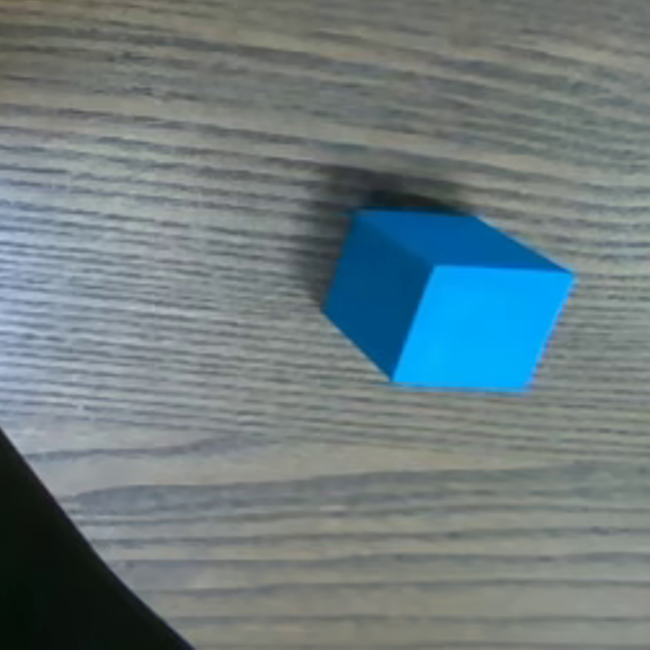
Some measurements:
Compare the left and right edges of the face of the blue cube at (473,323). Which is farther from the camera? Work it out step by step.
Normal (right, down, forward): [0.43, 0.47, -0.77]
Result: the right edge

